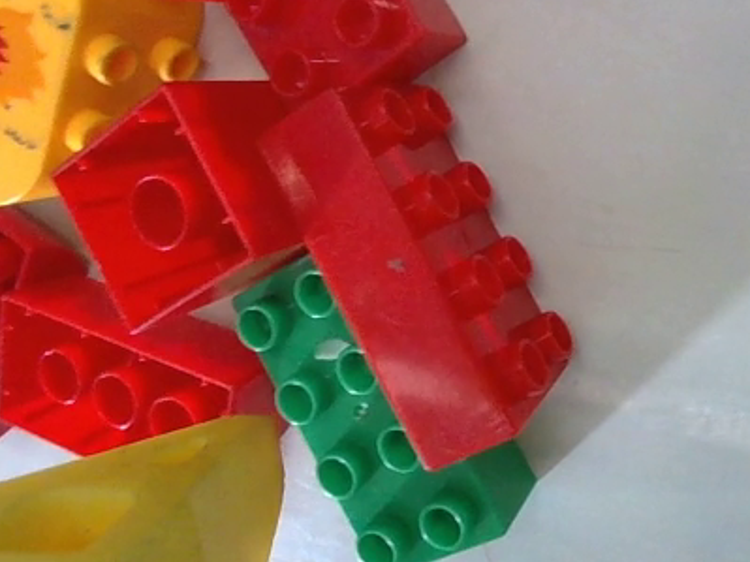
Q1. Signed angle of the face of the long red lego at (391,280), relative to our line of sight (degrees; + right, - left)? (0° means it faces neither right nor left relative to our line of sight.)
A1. -29

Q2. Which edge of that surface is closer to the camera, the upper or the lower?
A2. Upper

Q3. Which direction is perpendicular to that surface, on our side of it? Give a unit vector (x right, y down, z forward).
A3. (-0.49, 0.23, -0.84)

